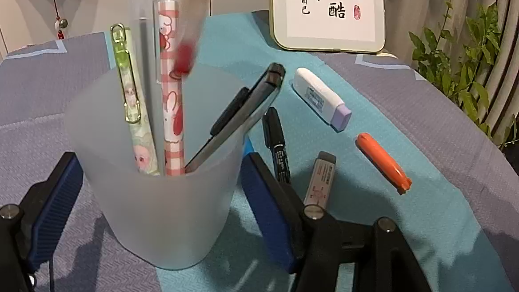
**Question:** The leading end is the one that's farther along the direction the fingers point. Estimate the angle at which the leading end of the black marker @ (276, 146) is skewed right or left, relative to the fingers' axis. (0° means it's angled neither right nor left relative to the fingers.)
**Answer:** right by 7°

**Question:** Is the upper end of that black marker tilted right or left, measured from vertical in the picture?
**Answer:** left

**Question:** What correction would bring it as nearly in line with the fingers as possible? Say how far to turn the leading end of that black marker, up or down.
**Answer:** turn it down by 21°

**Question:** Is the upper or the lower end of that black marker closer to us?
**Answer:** lower

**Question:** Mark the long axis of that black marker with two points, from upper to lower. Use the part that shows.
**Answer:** (266, 108) and (285, 185)

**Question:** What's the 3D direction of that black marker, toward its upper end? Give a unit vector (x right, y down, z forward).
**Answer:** (-0.15, -0.75, 0.65)

